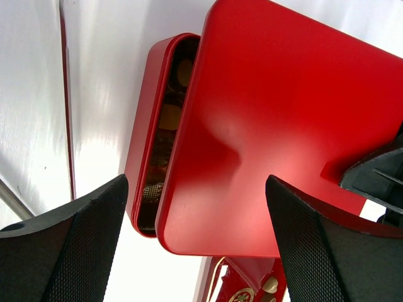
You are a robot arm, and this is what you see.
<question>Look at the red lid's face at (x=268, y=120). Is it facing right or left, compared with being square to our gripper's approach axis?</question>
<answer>right</answer>
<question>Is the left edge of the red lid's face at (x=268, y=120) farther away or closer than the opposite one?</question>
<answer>closer</answer>
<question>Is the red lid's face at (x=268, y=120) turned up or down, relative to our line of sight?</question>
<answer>down</answer>
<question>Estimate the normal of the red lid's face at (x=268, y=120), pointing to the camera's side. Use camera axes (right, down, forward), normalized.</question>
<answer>(0.25, 0.24, -0.94)</answer>
